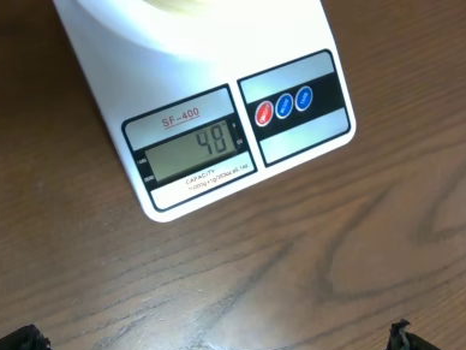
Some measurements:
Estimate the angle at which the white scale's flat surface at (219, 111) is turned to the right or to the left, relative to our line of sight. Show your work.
Normal (right, down, forward): (0.33, 0.03, -0.94)
Result: 17° right.
